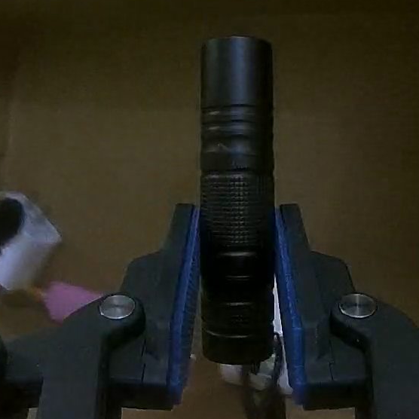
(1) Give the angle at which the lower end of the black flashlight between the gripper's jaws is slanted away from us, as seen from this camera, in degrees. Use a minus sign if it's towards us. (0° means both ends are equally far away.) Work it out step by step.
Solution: Ends: lower (240, 374); upper (236, 36)
Axis, upper to lower (right, down, forward): [0.01, 1.00, 0.08]
Result: 5
